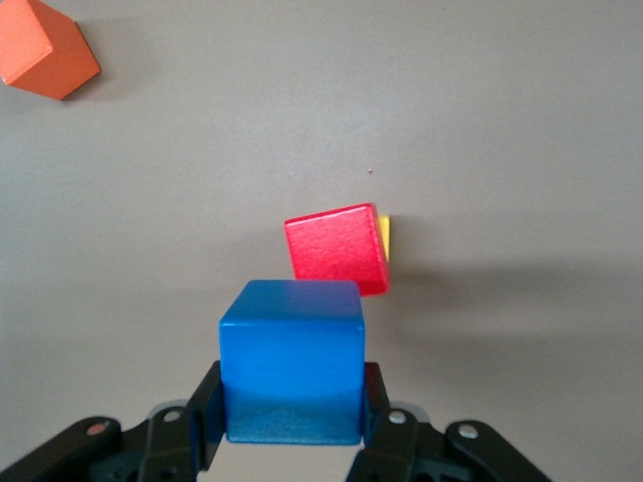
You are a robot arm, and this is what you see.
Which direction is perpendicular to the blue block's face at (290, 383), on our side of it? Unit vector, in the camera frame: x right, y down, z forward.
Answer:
(-0.05, 0.11, -0.99)
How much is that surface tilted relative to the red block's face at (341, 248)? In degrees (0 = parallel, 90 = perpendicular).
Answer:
10 degrees.
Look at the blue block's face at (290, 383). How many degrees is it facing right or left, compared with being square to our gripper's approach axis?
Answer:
3 degrees left.
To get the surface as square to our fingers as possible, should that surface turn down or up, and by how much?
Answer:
0 degrees.
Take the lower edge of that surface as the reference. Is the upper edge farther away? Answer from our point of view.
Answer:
No.
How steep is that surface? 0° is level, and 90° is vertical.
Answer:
8 degrees.
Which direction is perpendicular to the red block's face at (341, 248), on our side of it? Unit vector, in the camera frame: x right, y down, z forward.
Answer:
(-0.22, 0.11, -0.97)
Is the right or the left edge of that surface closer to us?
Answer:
Right.
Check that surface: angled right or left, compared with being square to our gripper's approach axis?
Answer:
Left.
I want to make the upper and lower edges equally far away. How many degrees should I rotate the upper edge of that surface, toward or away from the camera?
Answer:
Turn it 8 degrees away from the camera.
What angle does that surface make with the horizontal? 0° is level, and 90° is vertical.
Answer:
2 degrees.
